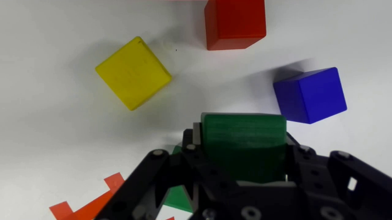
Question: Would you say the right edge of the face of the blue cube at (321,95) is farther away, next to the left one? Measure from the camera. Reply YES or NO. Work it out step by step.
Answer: Normal (right, down, forward): (0.19, 0.04, -0.98)
Result: YES

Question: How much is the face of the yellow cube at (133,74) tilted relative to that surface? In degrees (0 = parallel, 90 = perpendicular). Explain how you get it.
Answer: Normal (right, down, forward): (0.18, 0.06, -0.98)
Other normal: (0.19, 0.04, -0.98)
Result: 1°

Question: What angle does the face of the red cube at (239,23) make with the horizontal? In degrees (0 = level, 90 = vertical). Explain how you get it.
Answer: Normal (right, down, forward): (0.19, 0.06, -0.98)
Up: (0.18, 0.05, -0.98)
Result: 1°

